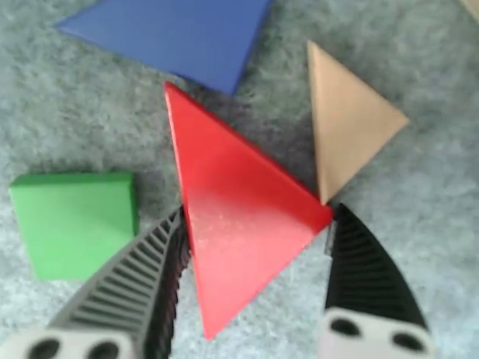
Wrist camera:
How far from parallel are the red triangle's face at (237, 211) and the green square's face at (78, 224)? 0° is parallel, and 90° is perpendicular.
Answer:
3°.
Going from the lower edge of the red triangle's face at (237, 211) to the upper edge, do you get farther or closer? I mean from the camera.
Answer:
Closer.
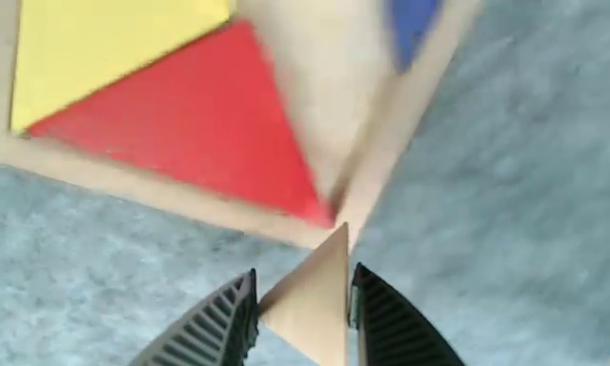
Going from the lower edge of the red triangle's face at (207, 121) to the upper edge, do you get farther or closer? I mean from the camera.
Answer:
Closer.
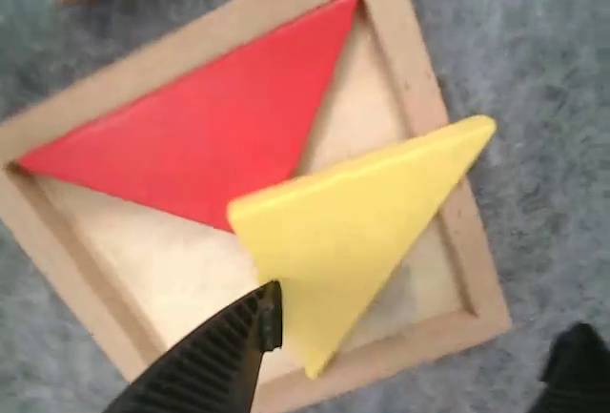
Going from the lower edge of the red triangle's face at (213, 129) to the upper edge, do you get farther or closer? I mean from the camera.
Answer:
Closer.
